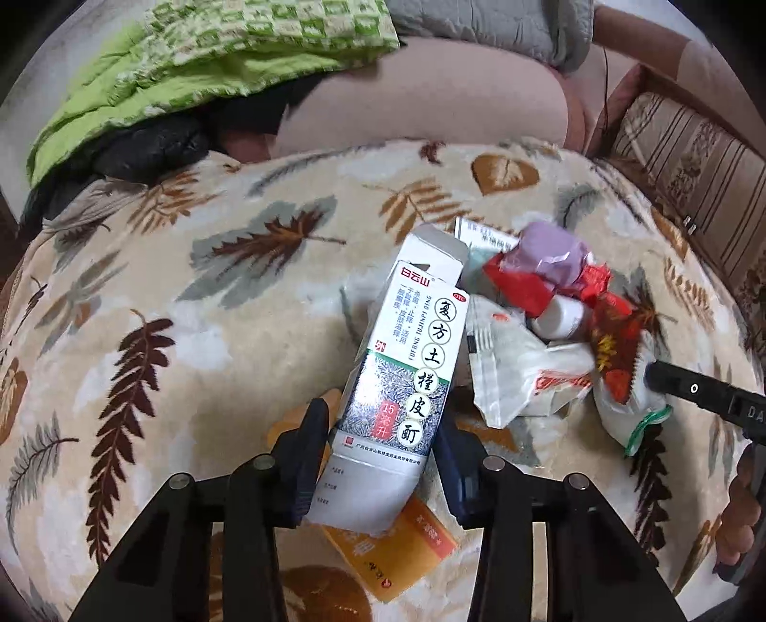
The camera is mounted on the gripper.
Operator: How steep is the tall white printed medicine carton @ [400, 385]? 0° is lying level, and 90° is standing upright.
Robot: 14°
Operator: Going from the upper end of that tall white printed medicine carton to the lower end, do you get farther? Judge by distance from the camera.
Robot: no
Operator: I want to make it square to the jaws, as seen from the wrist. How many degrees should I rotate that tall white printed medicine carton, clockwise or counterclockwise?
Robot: turn it 20° counterclockwise
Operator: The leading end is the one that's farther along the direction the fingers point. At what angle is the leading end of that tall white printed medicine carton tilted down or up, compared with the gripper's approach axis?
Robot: 55° up
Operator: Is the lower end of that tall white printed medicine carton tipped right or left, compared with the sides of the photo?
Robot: left
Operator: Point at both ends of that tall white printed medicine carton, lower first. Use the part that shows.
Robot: [352, 537] and [441, 230]
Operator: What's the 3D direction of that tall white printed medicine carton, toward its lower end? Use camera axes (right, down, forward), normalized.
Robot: [-0.28, 0.88, -0.39]
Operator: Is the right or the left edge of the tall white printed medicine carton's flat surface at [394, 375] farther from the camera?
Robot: right
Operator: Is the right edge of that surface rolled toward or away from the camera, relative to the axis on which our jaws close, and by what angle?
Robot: 12° away
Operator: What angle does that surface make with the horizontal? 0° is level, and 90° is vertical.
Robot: 21°
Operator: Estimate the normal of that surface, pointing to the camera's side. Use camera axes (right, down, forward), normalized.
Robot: [0.23, -0.32, -0.92]
